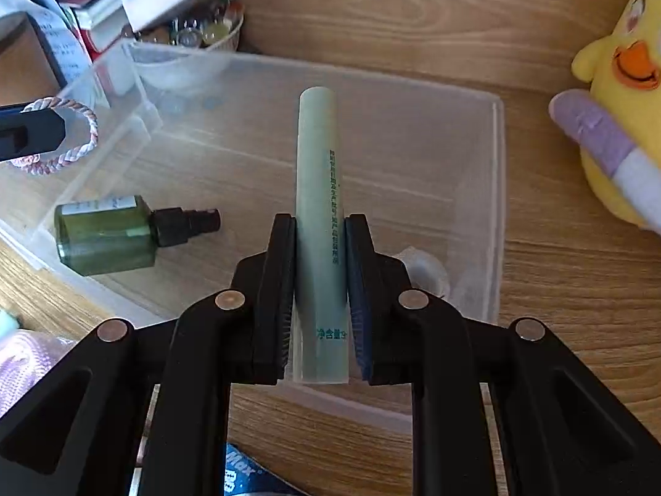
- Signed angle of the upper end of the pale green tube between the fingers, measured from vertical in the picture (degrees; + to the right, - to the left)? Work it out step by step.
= Ends: upper [314, 86]; lower [324, 384]
Result: -2
